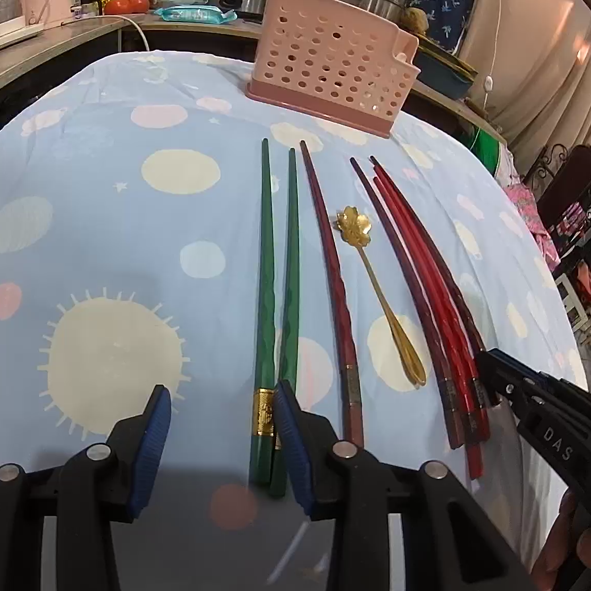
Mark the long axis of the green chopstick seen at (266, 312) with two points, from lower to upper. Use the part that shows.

(258, 485) and (264, 138)

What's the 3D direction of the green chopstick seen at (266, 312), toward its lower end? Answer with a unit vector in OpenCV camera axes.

x=0.04, y=0.83, z=-0.55

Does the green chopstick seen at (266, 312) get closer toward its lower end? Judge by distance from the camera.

Yep

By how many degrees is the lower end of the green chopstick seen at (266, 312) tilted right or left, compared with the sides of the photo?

1° left

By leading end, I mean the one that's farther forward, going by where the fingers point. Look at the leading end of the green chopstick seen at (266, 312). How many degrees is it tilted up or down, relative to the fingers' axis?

44° up

